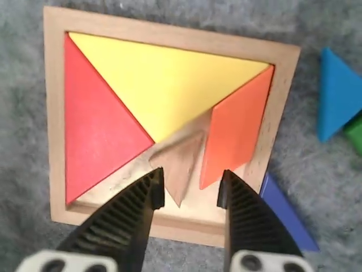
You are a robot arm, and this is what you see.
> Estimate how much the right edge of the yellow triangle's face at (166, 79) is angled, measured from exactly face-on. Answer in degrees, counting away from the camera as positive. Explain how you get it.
Normal (right, down, forward): (-0.07, 0.35, -0.93)
Result: -7
